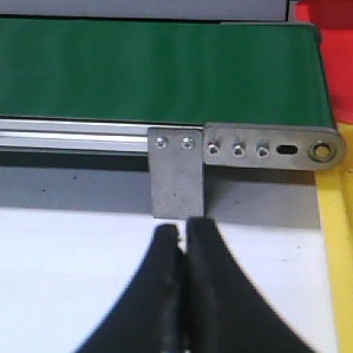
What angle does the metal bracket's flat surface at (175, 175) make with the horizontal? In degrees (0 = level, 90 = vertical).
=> 89°
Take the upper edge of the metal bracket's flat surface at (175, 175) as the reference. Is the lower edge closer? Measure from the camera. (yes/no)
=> No
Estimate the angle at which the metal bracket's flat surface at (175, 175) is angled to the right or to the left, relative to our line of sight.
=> 10° left
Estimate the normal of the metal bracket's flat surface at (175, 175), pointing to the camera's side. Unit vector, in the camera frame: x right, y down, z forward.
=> [-0.14, 0.59, -0.79]
